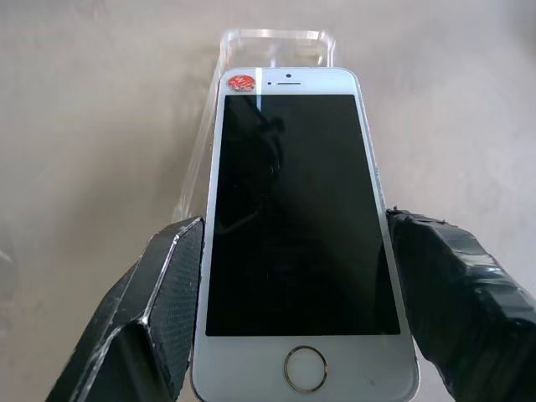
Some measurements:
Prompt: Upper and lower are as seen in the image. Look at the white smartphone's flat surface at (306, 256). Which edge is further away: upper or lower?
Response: the upper edge

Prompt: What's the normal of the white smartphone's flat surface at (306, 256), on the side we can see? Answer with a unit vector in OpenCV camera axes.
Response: [-0.02, -0.54, -0.84]

